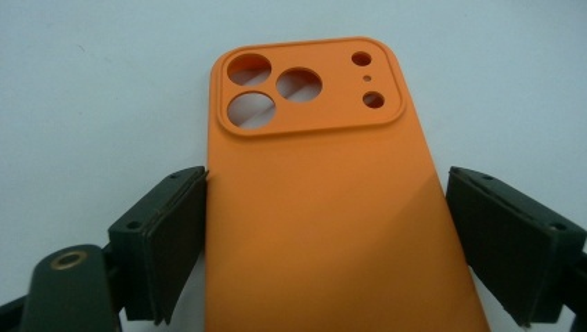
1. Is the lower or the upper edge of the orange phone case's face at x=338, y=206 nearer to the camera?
The lower edge.
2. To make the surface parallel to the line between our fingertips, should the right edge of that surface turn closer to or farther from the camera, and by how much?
0°.
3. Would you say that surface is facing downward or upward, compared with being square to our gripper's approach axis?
Upward.
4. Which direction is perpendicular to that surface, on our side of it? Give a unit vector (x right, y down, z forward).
x=0.00, y=-0.39, z=-0.92
